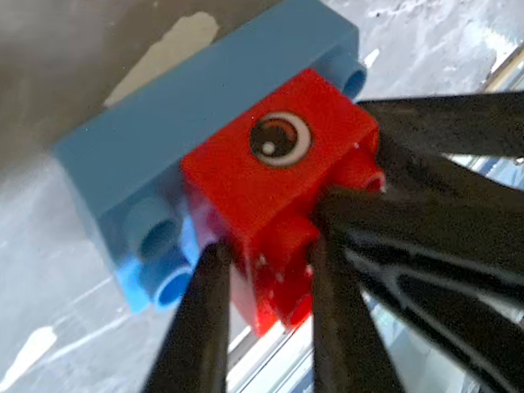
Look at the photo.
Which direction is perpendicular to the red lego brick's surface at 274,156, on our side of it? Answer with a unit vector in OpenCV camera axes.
x=0.04, y=-0.46, z=-0.89
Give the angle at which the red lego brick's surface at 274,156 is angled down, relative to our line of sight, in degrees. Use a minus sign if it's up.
-31
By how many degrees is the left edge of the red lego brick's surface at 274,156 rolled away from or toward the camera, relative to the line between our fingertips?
toward the camera by 3°
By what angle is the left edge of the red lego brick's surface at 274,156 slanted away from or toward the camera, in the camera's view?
toward the camera by 4°
